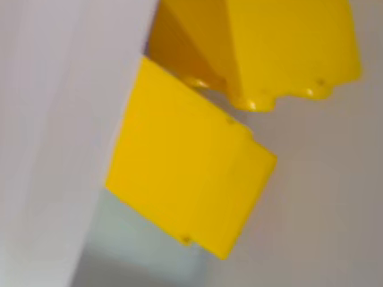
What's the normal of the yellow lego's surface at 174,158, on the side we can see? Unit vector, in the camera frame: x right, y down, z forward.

x=0.60, y=0.30, z=-0.74

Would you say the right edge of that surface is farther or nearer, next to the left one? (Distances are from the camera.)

Farther.

